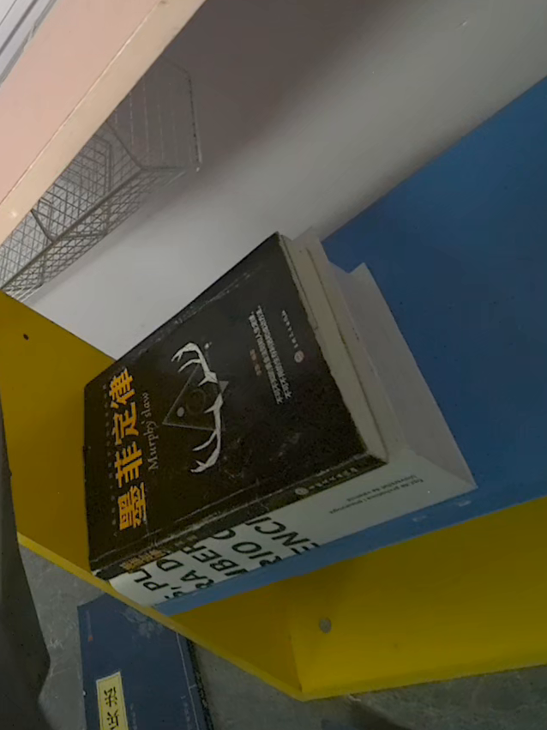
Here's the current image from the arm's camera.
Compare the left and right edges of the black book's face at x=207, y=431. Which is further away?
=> left
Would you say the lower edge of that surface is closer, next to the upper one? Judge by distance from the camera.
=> yes
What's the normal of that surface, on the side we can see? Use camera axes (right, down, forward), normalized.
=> x=-0.67, y=-0.33, z=-0.67
